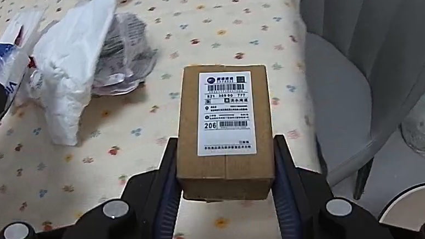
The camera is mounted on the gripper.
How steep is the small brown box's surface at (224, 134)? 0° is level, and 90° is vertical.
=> 10°
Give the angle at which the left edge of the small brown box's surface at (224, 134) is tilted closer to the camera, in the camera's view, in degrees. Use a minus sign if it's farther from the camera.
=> -4
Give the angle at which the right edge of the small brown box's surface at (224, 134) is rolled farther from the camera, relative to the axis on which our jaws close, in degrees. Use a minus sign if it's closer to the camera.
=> -4
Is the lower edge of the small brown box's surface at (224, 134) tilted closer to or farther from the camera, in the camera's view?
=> closer
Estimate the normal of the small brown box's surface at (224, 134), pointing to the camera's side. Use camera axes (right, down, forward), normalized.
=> (-0.09, -0.47, -0.88)
